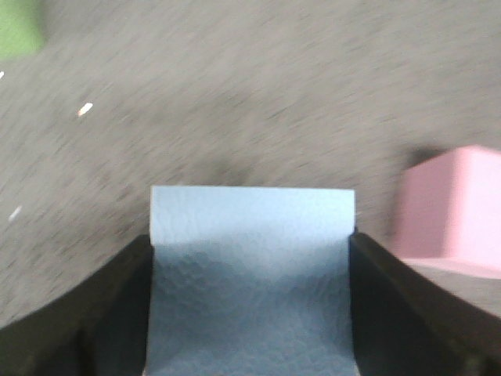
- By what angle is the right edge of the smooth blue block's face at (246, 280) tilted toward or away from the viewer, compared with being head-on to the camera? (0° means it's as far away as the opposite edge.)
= 3° away from the viewer
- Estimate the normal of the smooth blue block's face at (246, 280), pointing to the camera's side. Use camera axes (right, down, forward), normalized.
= (0.06, -0.09, -0.99)
